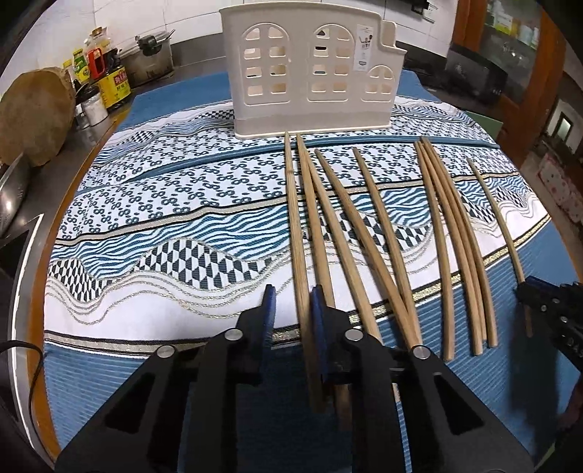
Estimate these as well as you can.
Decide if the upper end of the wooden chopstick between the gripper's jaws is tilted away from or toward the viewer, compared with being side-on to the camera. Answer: away from the viewer
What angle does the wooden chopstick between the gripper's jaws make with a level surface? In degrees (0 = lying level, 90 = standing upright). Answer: 0°
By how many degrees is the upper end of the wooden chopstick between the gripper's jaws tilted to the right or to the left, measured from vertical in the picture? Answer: 6° to the left
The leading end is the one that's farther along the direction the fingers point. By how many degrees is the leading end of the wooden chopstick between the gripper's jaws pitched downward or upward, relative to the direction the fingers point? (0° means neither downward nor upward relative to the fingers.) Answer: 41° upward
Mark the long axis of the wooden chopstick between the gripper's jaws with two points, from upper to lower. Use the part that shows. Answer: (284,132) and (315,412)
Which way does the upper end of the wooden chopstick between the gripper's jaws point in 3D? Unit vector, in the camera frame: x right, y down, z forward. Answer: x=-0.08, y=-0.83, z=0.55
